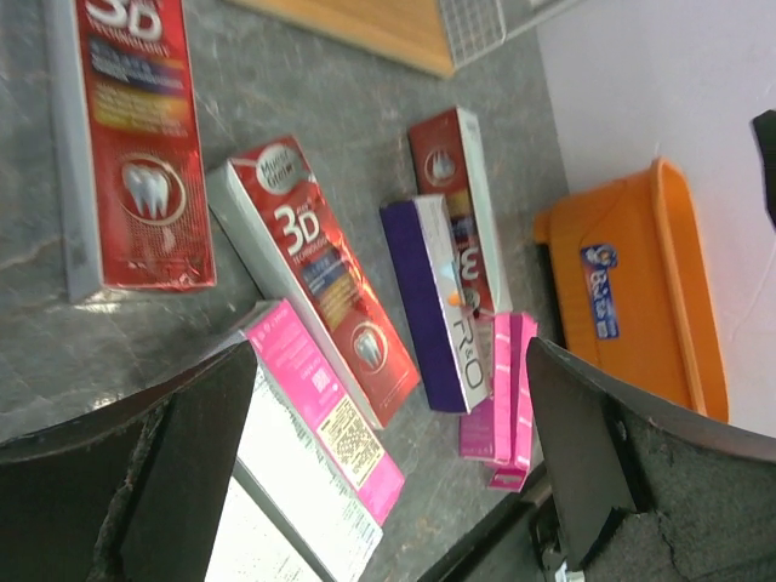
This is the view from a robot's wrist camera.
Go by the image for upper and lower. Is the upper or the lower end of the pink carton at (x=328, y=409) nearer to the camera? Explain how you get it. Ends: upper (x=263, y=312); lower (x=398, y=511)
Axis, lower to upper (right, down, forward): (-0.46, -0.83, -0.32)
Result: the upper end
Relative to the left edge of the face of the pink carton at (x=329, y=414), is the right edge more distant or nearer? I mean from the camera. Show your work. Normal (right, down, forward): (0.74, -0.15, -0.66)
Result: more distant
